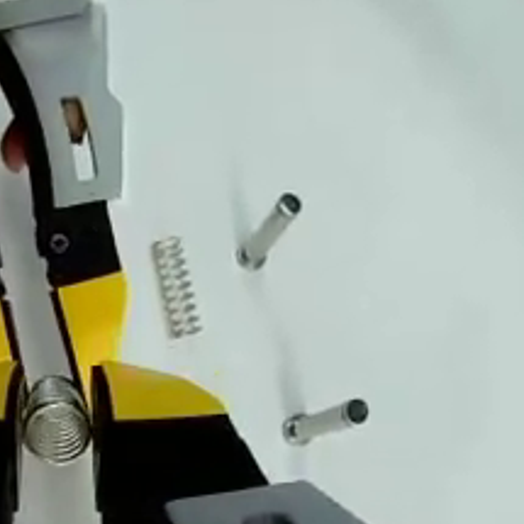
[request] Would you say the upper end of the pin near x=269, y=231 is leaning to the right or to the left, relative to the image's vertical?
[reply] Right
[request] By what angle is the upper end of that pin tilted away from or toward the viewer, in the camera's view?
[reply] Toward by 57°
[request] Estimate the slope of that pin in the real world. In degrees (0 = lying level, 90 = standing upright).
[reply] 88°
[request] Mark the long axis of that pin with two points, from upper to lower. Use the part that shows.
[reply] x=296, y=195 and x=242, y=266
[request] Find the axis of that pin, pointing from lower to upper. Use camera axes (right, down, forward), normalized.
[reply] [0.33, -0.38, -0.87]
